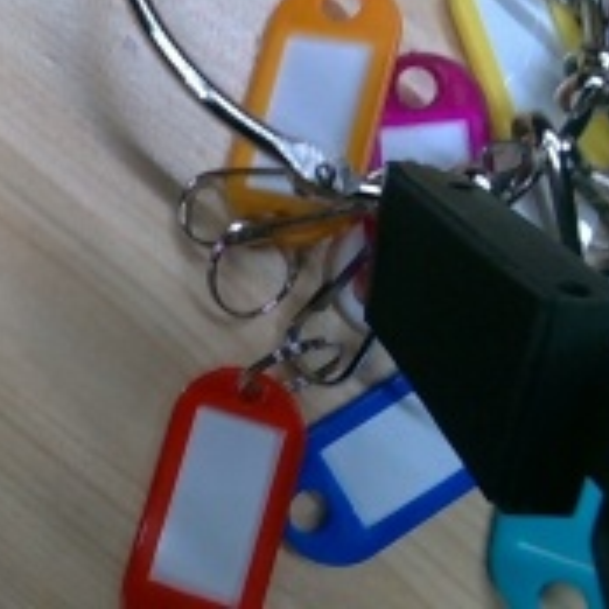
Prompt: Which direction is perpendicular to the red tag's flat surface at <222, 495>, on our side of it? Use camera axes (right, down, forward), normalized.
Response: x=0.22, y=0.01, z=-0.98

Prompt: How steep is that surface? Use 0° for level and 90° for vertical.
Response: 7°

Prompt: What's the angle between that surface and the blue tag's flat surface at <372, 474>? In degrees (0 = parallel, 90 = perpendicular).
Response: 5°

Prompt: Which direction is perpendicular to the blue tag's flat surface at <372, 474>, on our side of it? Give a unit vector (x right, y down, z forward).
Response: x=0.31, y=0.01, z=-0.95

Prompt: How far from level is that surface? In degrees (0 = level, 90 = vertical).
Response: 2°

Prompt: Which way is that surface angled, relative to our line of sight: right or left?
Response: right

